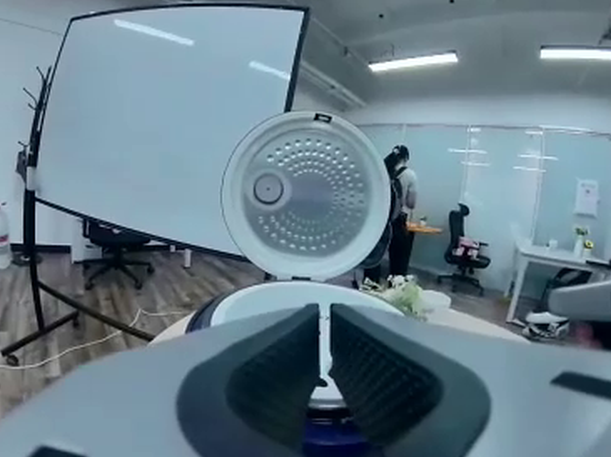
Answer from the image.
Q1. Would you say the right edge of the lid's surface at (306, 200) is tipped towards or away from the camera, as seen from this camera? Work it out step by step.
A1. Normal (right, down, forward): x=0.19, y=0.14, z=-0.97
Result: Away

